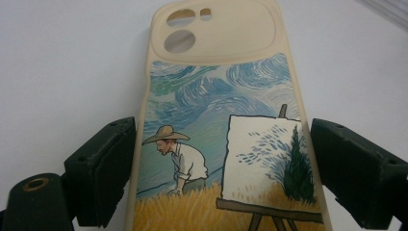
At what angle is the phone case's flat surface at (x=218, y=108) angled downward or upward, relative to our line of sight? Up by 27 degrees
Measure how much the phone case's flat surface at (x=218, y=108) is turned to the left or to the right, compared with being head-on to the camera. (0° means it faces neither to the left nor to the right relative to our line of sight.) 0 degrees
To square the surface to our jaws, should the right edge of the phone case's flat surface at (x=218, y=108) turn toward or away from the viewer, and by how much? Turn it away from the viewer by 3 degrees
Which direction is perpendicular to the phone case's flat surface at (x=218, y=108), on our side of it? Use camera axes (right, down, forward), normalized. [-0.06, -0.43, -0.90]
